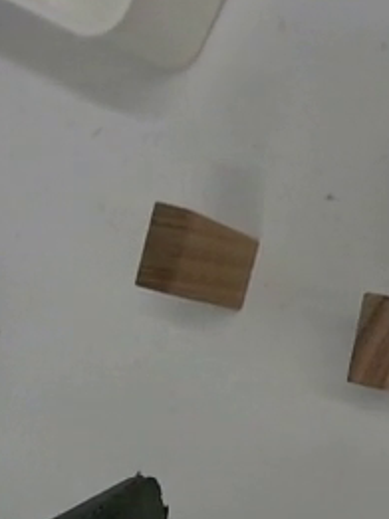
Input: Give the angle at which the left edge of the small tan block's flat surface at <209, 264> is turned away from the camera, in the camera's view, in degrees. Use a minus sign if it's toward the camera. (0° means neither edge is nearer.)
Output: -62
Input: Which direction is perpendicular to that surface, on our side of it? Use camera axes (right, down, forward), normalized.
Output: [0.85, 0.22, -0.47]
